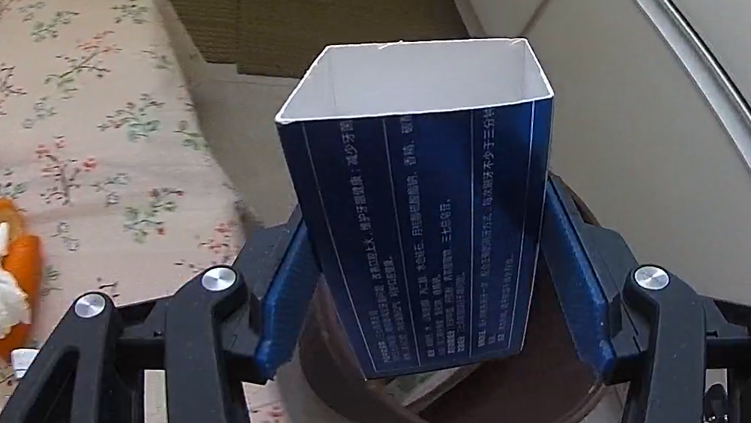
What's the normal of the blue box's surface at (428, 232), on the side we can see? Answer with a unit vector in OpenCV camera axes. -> [0.05, 0.54, -0.84]
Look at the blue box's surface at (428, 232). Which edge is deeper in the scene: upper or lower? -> the lower edge
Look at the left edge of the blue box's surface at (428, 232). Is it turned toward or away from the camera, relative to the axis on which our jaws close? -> toward the camera
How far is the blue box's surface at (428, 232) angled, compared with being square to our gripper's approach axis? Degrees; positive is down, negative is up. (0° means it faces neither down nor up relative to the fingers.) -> 1
